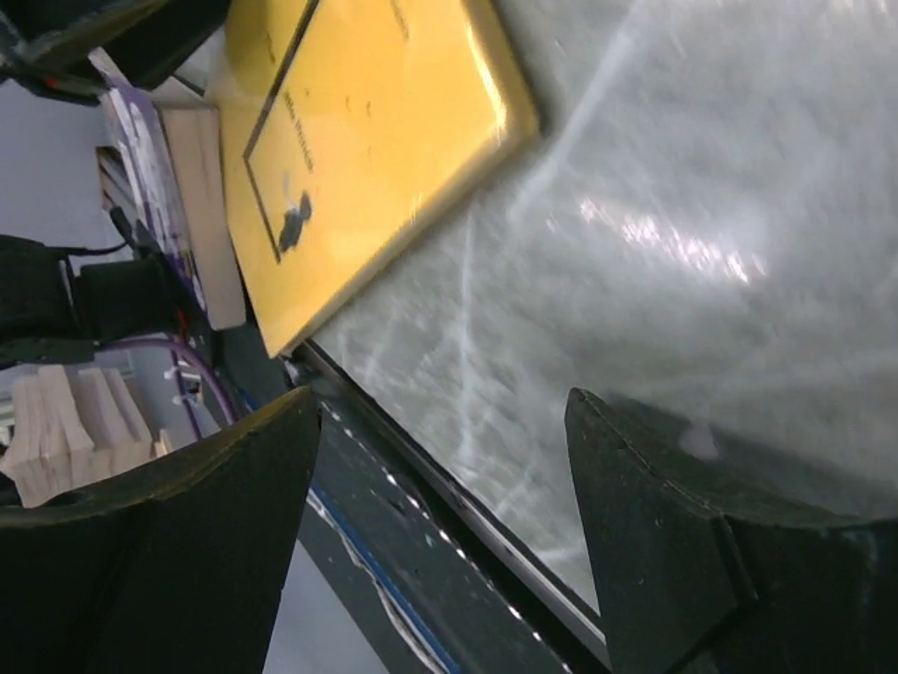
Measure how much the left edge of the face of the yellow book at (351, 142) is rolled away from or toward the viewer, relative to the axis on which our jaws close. away by 49°
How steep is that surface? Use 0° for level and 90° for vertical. 1°
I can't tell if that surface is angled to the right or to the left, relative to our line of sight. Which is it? left
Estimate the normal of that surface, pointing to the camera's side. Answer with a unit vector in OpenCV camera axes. x=-0.78, y=0.20, z=-0.60
